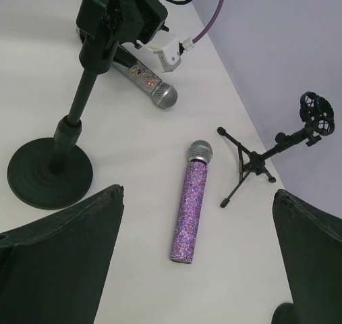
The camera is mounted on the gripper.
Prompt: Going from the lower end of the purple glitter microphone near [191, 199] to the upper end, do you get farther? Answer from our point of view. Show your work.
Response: Ends: upper [201, 140]; lower [180, 262]
Axis, lower to upper (right, down, forward): [0.20, -0.85, 0.48]
Result: yes

